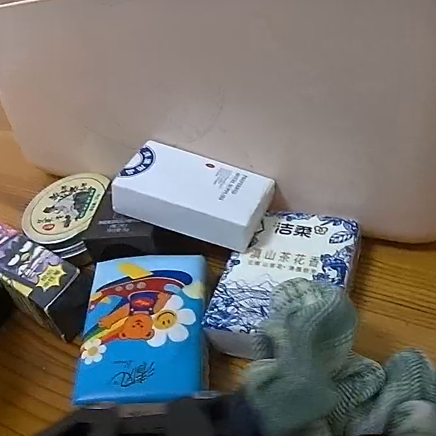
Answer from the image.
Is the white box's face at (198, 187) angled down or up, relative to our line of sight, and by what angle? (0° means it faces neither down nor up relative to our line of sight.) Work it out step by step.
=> Normal (right, down, forward): [0.02, -0.69, -0.72]
Result: up by 47 deg
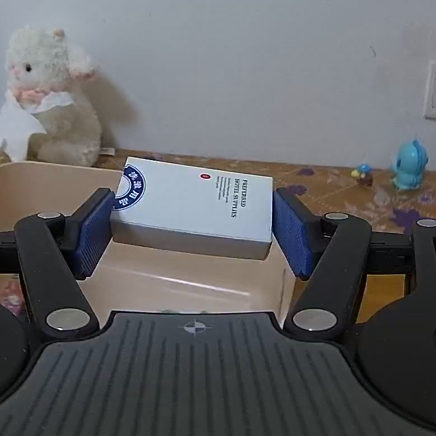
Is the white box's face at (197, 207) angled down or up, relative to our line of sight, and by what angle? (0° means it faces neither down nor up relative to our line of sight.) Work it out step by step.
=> Normal (right, down, forward): [0.11, -0.52, -0.85]
Result: up by 33 deg
